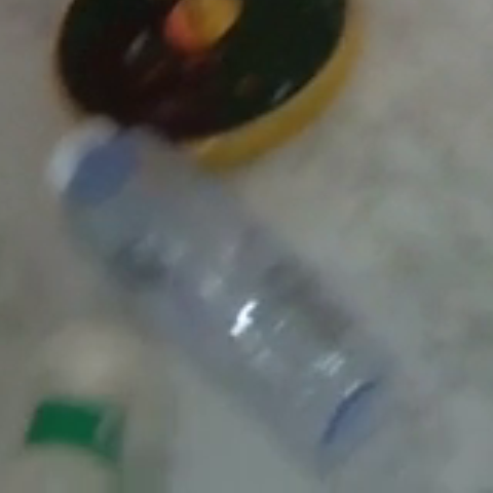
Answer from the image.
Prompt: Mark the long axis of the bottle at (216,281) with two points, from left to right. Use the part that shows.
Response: (68,137) and (371,431)

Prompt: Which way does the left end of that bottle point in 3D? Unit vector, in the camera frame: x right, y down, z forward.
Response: (-0.64, -0.56, 0.53)

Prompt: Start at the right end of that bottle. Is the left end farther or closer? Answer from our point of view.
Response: Farther

